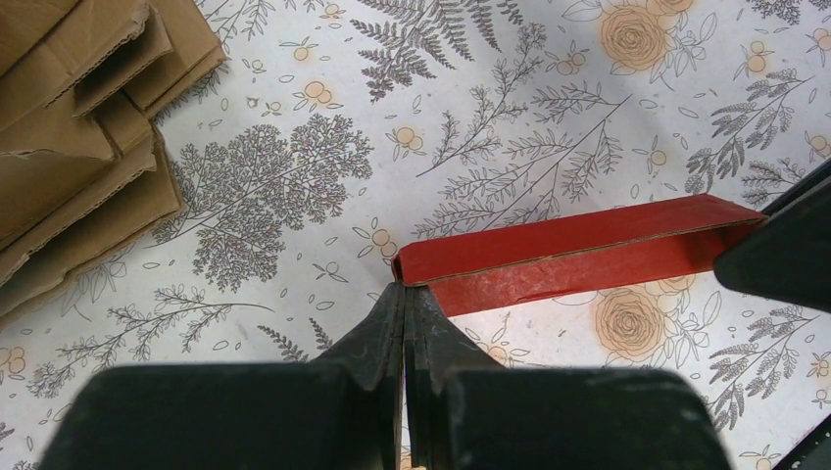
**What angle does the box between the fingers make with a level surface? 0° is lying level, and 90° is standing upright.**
1 degree

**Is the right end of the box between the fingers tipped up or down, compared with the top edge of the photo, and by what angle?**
Up by 10 degrees

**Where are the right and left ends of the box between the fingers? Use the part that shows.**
(765, 224) and (395, 288)

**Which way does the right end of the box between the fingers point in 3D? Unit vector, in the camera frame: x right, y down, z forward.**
[0.99, -0.16, 0.03]

